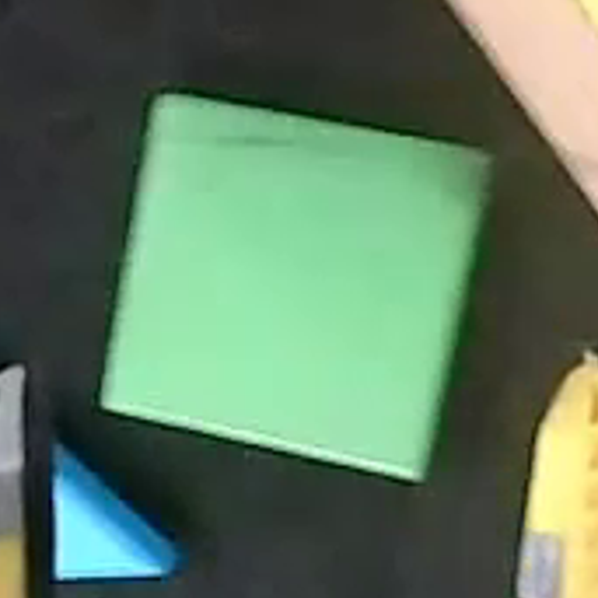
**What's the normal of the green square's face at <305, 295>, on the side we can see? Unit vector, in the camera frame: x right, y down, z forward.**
[-0.13, 0.14, -0.98]

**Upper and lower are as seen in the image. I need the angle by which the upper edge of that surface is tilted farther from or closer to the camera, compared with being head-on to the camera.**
8° closer to the camera

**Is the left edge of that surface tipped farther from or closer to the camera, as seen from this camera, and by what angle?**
7° farther from the camera

